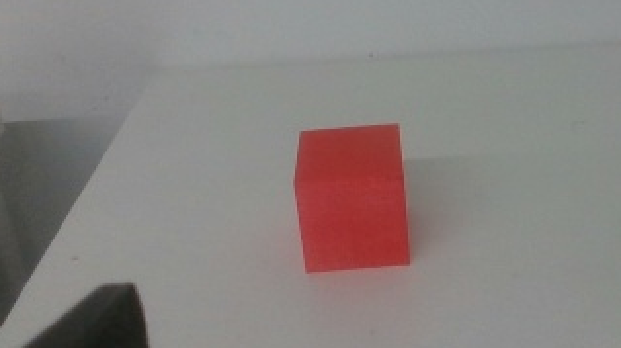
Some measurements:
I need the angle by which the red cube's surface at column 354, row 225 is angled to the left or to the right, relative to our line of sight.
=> to the left by 3°
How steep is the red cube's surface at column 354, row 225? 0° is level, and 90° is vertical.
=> 89°
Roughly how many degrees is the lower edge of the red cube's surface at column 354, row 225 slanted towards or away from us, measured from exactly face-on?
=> away from us by 32°
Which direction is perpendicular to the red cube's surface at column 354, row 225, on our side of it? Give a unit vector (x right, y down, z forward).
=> x=-0.09, y=0.49, z=-0.87
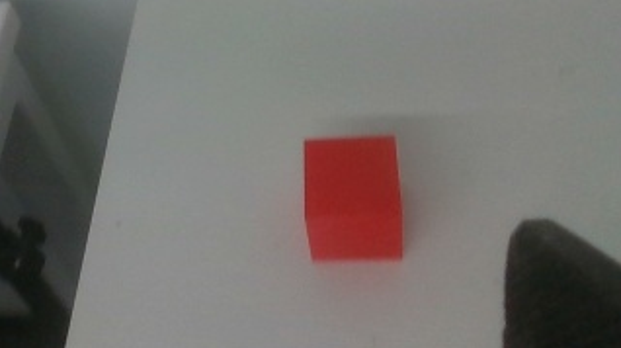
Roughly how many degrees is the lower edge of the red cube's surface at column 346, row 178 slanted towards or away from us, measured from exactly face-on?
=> towards us by 32°
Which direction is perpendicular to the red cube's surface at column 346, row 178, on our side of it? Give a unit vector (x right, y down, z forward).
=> x=-0.12, y=-0.53, z=-0.84
